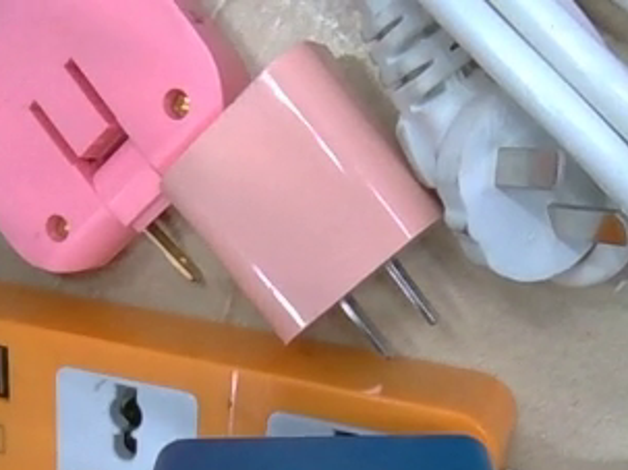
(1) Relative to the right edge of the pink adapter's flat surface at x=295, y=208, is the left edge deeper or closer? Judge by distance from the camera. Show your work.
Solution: Normal (right, down, forward): [-0.29, 0.09, -0.95]
Result: deeper
